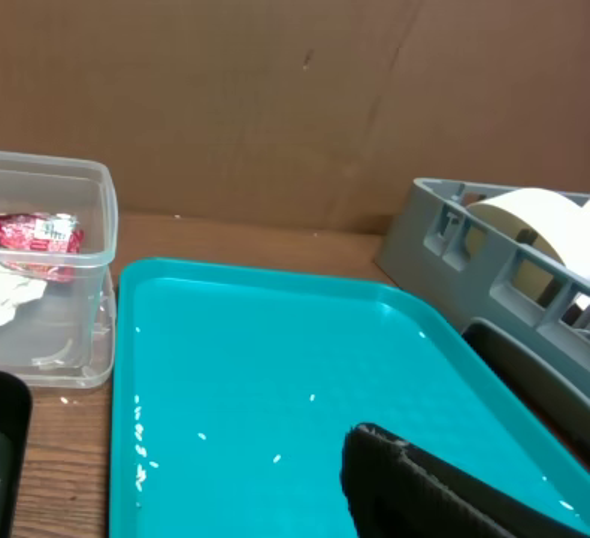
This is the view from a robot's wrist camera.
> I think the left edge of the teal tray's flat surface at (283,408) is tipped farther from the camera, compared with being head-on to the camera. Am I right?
No.
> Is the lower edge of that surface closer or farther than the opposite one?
Closer.
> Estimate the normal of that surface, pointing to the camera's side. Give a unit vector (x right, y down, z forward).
[0.29, -0.86, -0.43]
